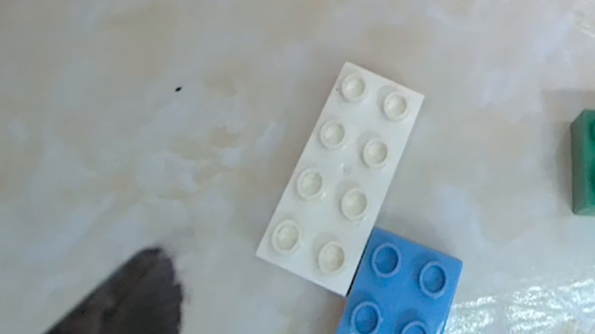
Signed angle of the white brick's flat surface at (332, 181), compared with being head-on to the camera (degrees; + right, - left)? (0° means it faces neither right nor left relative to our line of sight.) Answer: -8
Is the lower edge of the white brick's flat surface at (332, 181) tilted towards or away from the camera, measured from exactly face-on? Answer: Towards
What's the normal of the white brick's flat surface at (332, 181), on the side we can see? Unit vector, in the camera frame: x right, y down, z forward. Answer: x=-0.17, y=-0.19, z=-0.97
